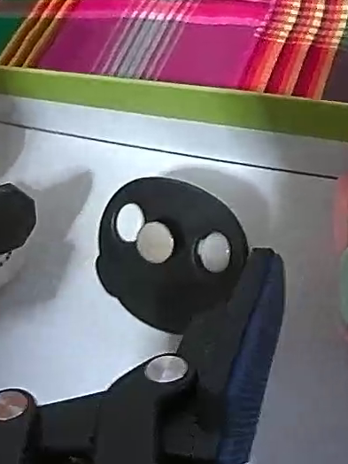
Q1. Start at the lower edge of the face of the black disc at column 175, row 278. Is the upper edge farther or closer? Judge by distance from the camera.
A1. Closer

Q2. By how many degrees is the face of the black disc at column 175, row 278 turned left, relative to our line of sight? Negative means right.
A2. 27

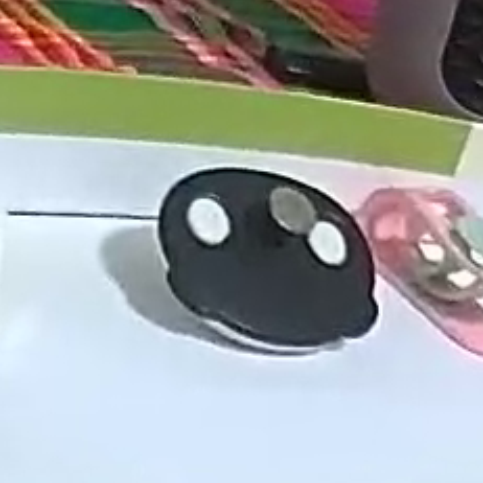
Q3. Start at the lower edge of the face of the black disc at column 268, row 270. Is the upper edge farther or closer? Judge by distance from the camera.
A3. Farther

